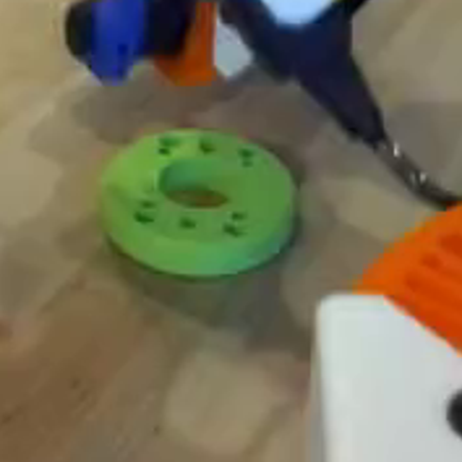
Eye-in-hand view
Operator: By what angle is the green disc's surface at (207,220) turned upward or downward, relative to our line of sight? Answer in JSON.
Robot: {"direction": "up", "degrees": 49}
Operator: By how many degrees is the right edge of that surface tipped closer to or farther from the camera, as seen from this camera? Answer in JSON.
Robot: {"direction": "farther", "degrees": 5}
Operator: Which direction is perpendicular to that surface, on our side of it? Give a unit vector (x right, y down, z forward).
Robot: (0.08, -0.75, -0.66)
